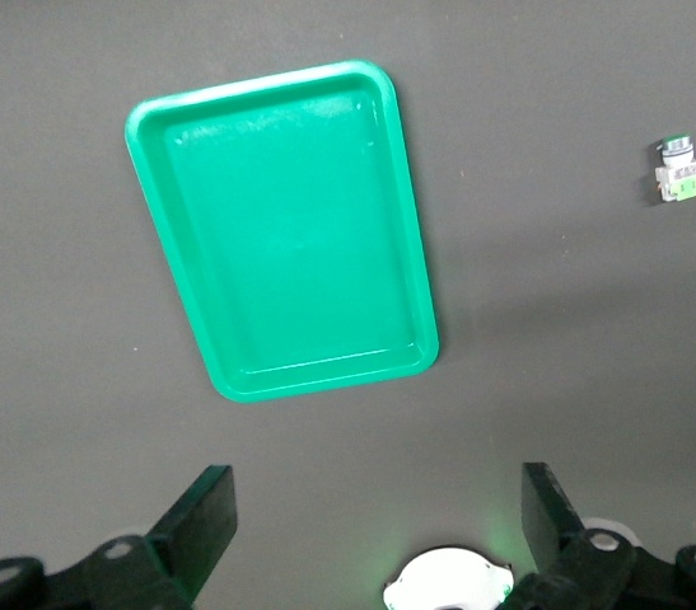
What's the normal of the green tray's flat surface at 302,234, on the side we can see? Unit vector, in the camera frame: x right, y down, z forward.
x=-0.10, y=0.33, z=-0.94

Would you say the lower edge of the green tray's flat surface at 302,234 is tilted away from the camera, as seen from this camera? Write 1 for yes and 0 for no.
1

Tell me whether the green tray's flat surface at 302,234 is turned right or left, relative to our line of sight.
left

